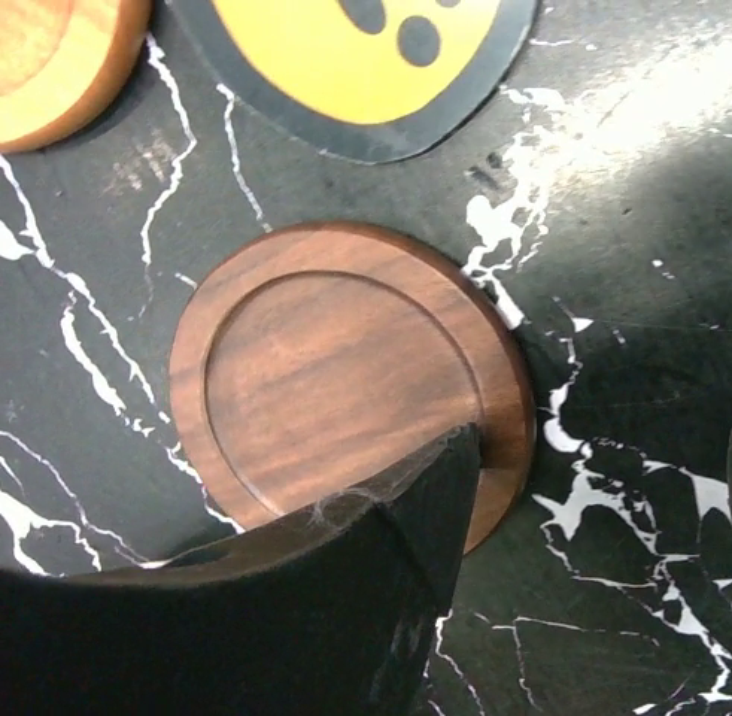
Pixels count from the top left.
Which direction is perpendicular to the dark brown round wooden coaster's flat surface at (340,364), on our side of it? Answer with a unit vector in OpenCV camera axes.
x=-0.43, y=0.22, z=-0.87
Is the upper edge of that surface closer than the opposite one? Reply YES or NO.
YES
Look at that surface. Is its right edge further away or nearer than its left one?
Nearer
